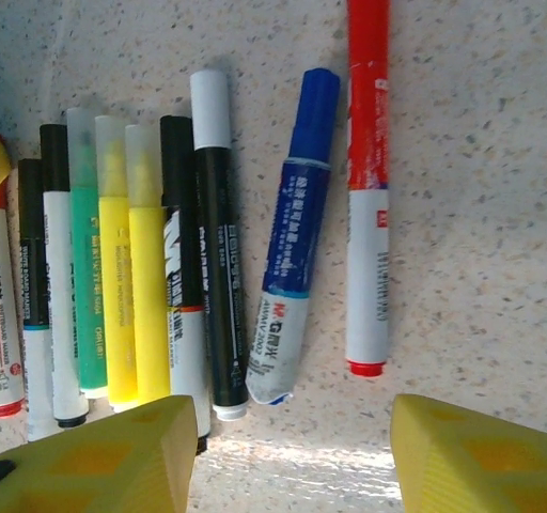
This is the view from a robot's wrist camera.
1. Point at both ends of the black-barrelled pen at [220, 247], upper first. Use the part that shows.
[207, 68] and [234, 419]
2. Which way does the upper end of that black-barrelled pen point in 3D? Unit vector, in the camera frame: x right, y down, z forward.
(-0.07, -1.00, -0.04)
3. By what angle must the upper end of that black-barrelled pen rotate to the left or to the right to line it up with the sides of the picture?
Turn it 4° to the right
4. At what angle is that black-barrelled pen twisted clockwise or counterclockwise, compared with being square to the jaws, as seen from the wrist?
4° counterclockwise
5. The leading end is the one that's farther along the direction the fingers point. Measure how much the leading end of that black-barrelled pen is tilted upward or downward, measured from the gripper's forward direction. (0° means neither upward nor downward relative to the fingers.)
67° upward
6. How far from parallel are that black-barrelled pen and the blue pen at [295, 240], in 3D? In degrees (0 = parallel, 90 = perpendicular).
13°
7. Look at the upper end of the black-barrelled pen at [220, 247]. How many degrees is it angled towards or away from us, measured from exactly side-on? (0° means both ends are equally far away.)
0°
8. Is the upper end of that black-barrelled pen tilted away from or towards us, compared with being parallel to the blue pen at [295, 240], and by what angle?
3° away from us
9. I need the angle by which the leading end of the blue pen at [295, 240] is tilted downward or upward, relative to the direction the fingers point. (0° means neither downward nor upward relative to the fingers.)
68° upward
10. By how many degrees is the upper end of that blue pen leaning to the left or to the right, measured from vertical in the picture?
9° to the right
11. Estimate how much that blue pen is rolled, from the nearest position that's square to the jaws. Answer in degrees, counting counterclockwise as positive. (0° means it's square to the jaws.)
-11
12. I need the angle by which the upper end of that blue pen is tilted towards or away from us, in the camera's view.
2° towards us
